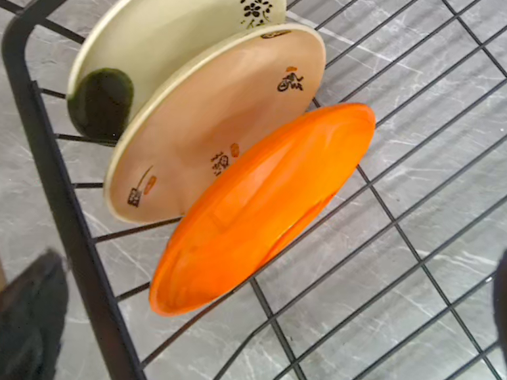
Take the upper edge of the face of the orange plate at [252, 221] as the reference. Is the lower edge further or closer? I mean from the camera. further
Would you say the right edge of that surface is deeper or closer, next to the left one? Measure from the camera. deeper
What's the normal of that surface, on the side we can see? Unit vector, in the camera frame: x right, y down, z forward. x=0.54, y=0.68, z=-0.49
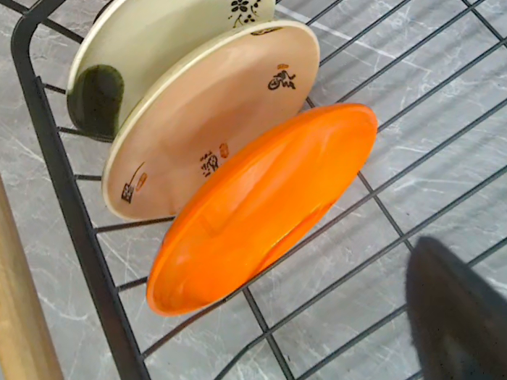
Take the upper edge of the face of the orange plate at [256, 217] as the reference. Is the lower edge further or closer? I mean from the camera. further
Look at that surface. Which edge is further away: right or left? right
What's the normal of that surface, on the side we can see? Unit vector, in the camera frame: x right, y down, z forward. x=0.56, y=0.70, z=-0.45
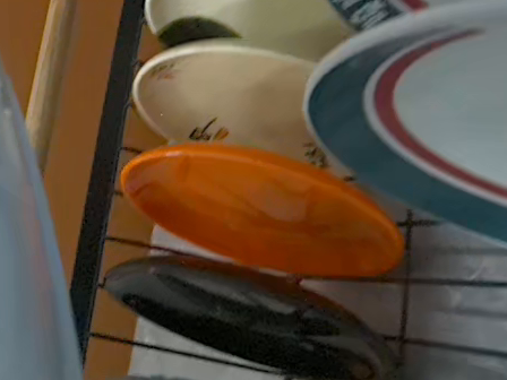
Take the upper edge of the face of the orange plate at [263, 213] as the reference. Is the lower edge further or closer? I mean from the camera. further
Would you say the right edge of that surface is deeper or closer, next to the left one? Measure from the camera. closer
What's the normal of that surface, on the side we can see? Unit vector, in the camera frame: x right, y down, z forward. x=-0.27, y=0.84, z=-0.47
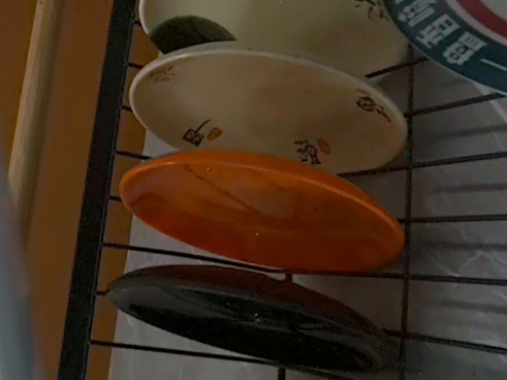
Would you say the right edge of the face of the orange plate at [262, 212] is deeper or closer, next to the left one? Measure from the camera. closer
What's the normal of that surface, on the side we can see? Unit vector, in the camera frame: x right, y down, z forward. x=-0.17, y=0.87, z=-0.46
